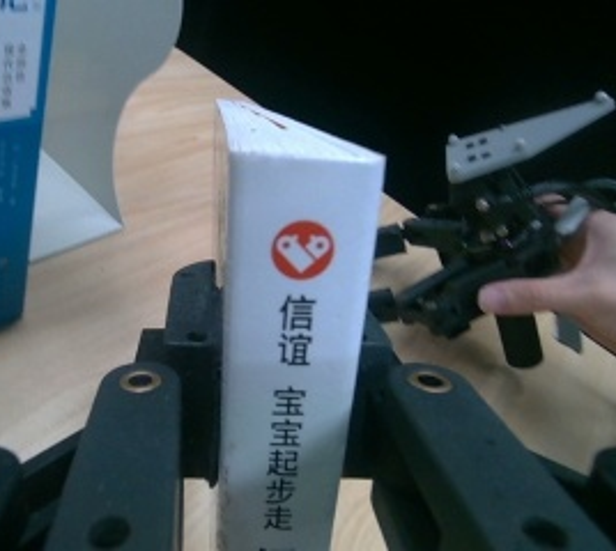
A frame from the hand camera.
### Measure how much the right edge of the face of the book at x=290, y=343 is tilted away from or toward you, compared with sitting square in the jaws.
1° toward.

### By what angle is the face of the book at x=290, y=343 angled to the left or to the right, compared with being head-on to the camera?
9° right.

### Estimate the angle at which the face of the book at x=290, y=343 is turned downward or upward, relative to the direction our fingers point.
2° down.

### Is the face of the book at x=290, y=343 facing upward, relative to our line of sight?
No.

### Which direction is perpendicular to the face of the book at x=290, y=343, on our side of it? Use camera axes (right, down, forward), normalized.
[0.17, 0.33, -0.93]

